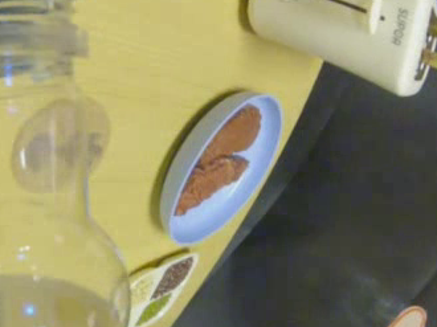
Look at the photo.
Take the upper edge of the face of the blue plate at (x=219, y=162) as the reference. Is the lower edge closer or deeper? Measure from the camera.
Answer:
deeper
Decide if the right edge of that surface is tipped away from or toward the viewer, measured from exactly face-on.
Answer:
away
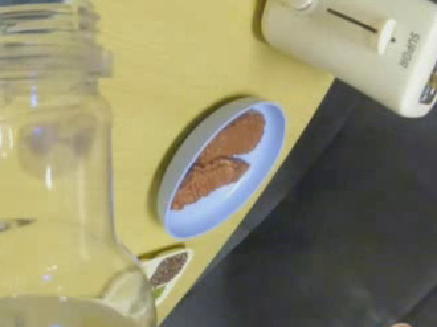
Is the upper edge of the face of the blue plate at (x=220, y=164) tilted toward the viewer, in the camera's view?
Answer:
yep
